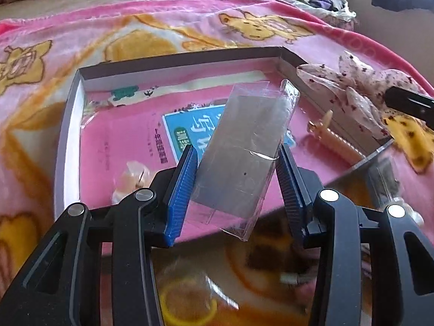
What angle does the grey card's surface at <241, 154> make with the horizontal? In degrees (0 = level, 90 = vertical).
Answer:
24°.
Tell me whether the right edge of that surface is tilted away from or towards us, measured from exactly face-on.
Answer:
Towards us.
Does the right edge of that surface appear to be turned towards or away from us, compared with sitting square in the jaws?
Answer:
Towards us.
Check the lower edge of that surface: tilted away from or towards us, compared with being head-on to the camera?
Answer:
Towards us.
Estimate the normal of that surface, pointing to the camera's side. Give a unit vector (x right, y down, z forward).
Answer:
x=-0.26, y=-0.38, z=-0.89
